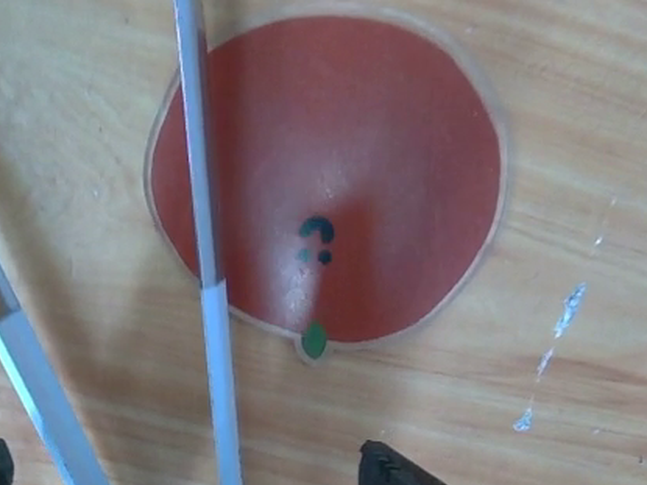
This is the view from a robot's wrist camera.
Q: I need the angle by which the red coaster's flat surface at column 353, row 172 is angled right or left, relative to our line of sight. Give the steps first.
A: Normal (right, down, forward): (0.14, 0.12, -0.98)
Result: Right by 10 degrees
